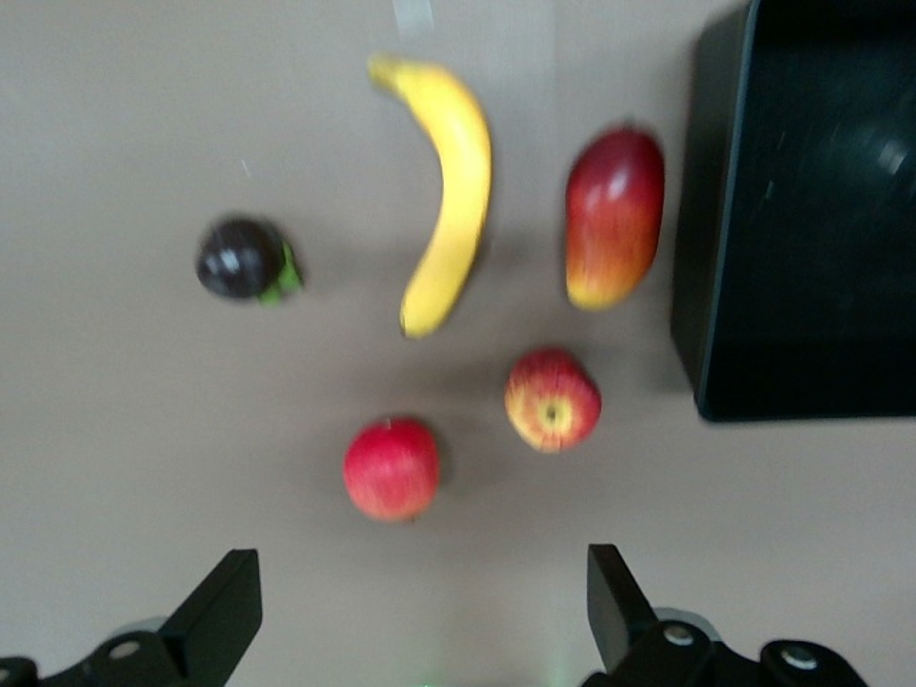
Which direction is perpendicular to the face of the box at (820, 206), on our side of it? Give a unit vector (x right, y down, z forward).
[-0.09, 0.37, -0.92]
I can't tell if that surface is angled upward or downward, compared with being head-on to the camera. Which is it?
Downward
